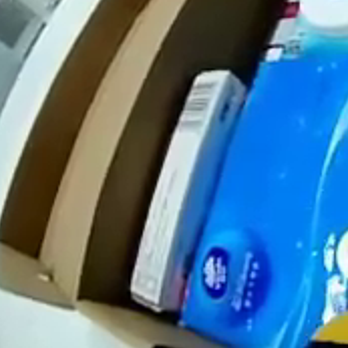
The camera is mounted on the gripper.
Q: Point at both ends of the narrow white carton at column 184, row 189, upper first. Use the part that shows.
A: column 229, row 72 and column 151, row 309
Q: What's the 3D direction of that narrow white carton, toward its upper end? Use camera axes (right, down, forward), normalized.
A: (0.36, -0.91, 0.21)
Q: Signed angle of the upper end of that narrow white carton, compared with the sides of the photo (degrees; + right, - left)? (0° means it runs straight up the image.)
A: 18
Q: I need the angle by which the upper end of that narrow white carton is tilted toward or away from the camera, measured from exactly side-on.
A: 12 degrees away.
